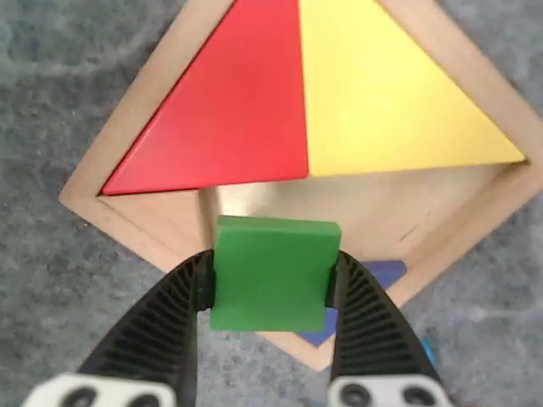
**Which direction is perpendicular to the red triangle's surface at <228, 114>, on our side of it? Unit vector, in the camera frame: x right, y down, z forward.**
[-0.03, 0.38, -0.92]

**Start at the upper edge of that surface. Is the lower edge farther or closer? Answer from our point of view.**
farther

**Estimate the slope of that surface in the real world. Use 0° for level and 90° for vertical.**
1 degree

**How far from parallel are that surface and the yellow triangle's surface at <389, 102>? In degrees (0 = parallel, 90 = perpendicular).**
1 degree

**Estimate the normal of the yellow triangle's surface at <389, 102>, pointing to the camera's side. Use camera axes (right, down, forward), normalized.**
[-0.02, 0.37, -0.93]

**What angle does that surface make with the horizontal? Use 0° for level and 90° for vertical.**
1 degree

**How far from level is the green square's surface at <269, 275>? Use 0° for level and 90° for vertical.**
4 degrees

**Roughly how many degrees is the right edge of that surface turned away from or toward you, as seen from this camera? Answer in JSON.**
{"direction": "away", "degrees": 3}

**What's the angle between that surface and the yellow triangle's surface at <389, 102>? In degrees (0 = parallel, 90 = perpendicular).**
4 degrees

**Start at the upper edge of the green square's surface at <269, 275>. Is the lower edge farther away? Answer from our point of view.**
yes

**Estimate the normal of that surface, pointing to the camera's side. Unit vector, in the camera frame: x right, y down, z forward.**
[0.05, 0.39, -0.92]

